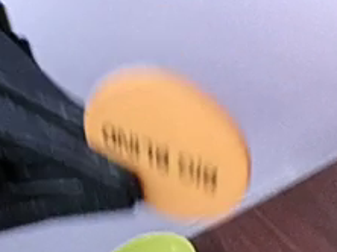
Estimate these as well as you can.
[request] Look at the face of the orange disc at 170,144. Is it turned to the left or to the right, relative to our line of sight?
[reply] To the left
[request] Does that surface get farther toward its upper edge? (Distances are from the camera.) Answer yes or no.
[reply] No
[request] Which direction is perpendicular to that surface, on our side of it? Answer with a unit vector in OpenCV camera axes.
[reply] (-0.47, 0.49, -0.74)
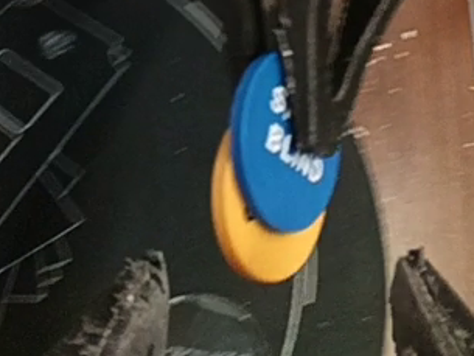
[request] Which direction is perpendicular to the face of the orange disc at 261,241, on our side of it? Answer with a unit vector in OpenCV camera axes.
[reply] (0.74, 0.07, -0.67)
